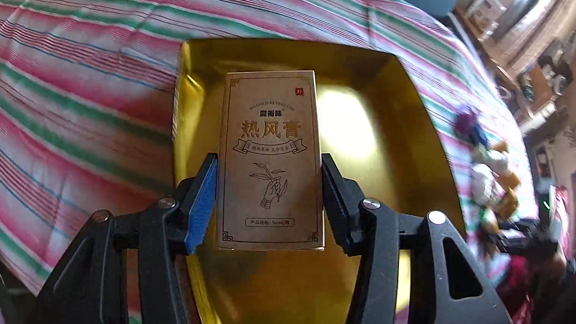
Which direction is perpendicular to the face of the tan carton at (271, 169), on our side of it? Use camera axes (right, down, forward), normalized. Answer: (0.04, -0.22, -0.98)
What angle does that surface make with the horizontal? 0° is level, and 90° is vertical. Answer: 16°
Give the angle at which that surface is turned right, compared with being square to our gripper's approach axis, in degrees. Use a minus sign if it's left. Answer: -4
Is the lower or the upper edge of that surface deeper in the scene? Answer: The upper edge
